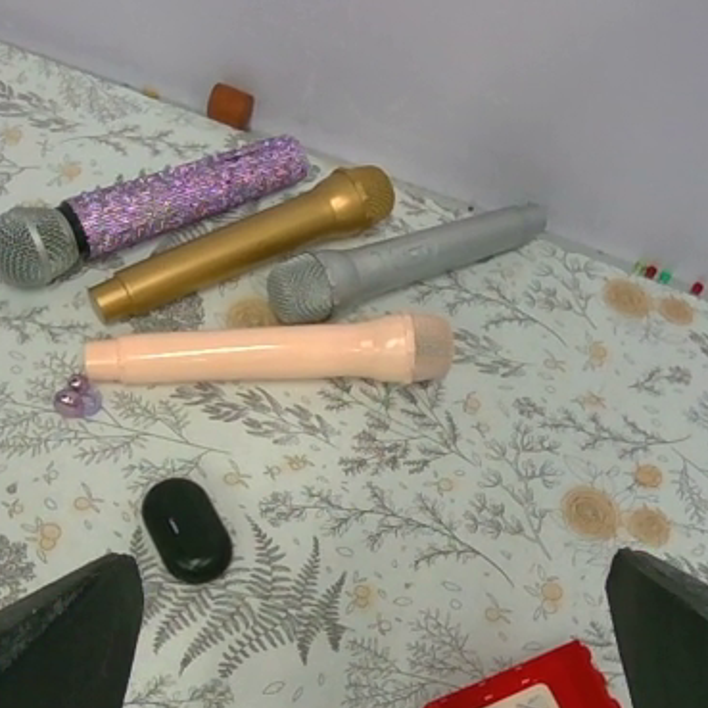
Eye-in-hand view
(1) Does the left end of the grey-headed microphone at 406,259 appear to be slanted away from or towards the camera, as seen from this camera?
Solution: towards the camera
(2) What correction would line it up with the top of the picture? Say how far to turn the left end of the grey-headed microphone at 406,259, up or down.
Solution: turn it 17 degrees up
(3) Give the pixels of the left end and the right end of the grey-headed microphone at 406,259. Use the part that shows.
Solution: 269,301 and 546,216
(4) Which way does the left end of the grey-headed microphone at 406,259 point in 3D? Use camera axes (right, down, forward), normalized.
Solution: x=-0.81, y=0.29, z=-0.51
